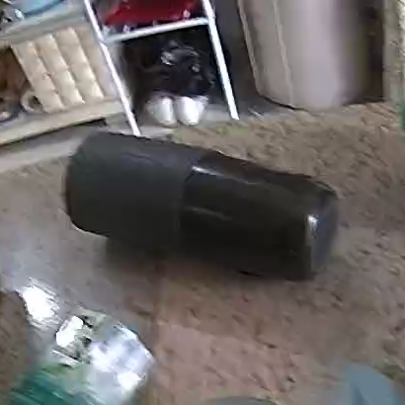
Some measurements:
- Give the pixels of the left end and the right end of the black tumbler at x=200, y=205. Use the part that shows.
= x=66, y=174 and x=333, y=241
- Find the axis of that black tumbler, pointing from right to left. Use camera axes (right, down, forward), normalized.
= [-0.89, -0.23, 0.39]
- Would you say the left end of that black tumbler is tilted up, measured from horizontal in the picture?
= Yes
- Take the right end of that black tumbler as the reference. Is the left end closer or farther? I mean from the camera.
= Farther
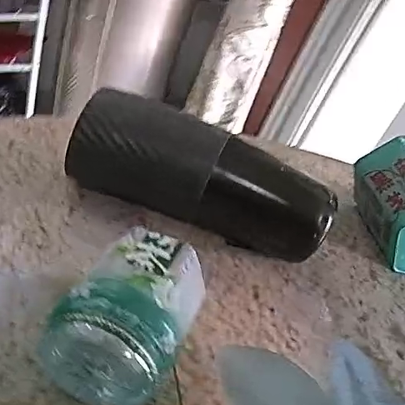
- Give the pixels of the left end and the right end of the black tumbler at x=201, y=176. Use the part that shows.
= x=73, y=129 and x=322, y=240
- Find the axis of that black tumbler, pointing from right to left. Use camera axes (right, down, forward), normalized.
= [-0.90, -0.44, -0.04]
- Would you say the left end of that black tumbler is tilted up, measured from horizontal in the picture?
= Yes
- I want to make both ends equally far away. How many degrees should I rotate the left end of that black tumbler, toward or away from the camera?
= Turn it 1° away from the camera
